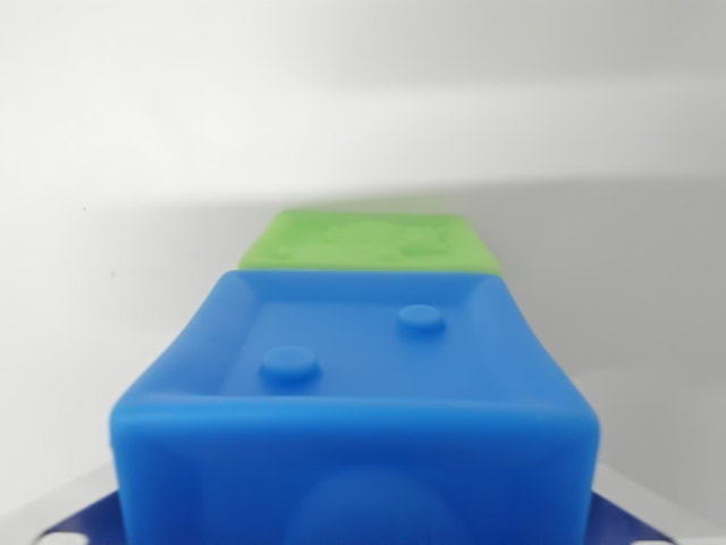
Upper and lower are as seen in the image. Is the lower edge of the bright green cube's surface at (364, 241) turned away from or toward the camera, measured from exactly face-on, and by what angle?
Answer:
Toward the camera by 75 deg.
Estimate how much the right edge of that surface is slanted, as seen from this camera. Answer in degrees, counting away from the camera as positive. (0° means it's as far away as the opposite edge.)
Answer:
3
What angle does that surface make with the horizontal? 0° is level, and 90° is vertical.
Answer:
88 deg.
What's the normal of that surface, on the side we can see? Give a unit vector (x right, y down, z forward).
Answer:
x=0.01, y=-0.95, z=-0.31
